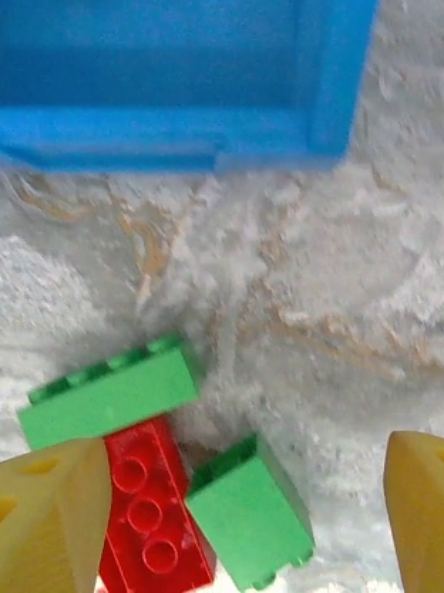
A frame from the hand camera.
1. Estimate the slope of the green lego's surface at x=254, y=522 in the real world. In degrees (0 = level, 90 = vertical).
2 deg
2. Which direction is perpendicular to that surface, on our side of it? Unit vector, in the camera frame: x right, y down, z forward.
[-0.06, 0.02, -1.00]
